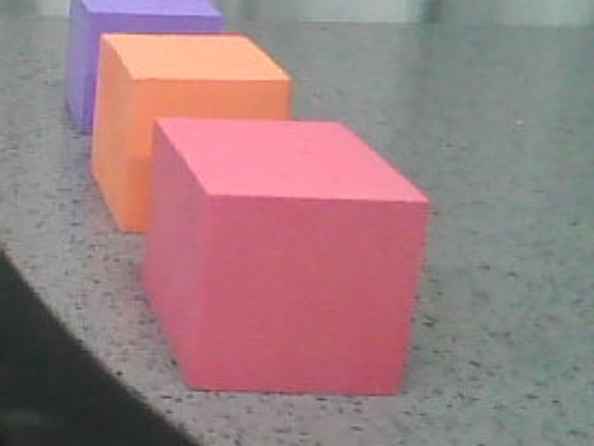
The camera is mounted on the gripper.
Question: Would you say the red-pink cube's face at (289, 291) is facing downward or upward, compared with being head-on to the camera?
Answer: downward

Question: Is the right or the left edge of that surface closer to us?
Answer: the left edge

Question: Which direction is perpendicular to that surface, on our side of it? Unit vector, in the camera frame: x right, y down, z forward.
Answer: [0.30, 0.42, -0.86]

